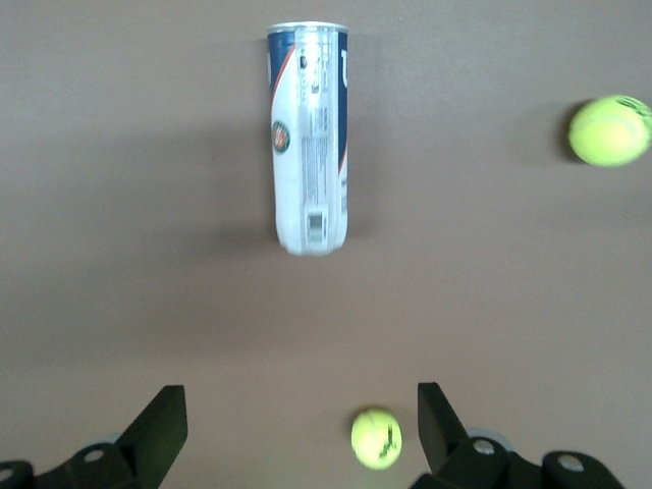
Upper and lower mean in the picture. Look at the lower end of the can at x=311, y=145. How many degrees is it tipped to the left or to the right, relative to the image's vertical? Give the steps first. Ends: lower x=314, y=254; upper x=307, y=21
Result: 2° to the right
